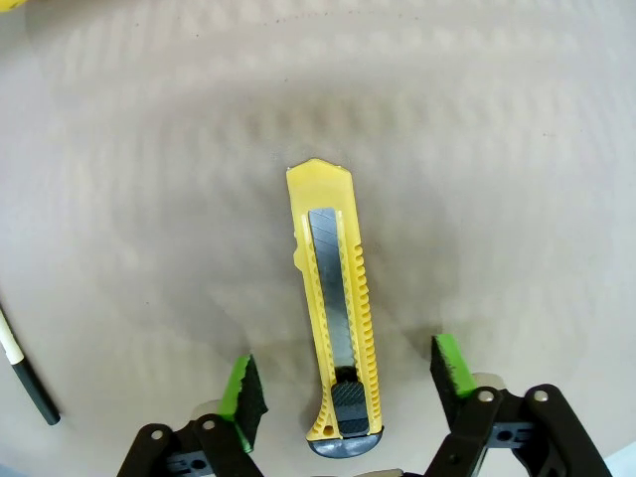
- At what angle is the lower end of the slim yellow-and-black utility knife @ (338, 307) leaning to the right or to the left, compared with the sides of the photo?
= 8° right
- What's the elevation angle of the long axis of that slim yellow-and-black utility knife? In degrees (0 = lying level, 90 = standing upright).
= 2°
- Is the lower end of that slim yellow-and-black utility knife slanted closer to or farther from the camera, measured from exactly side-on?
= farther
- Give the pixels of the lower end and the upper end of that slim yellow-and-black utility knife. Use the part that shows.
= (357, 456) and (316, 158)
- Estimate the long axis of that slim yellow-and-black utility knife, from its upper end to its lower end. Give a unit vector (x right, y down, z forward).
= x=0.14, y=0.96, z=0.26
